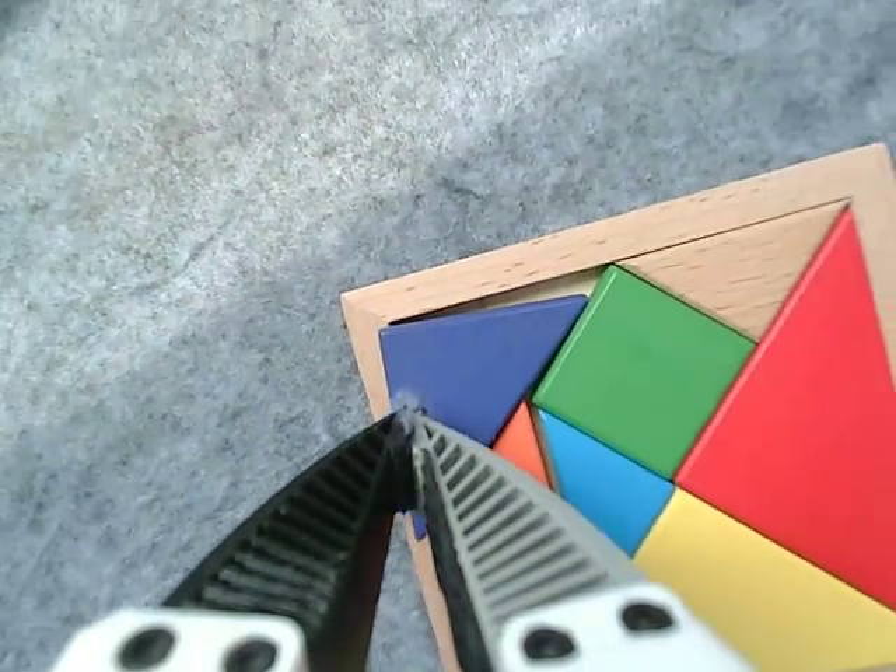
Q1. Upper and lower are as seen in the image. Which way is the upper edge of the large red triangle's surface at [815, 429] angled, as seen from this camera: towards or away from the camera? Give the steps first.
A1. Normal (right, down, forward): x=-0.10, y=0.08, z=-0.99
Result: Towards

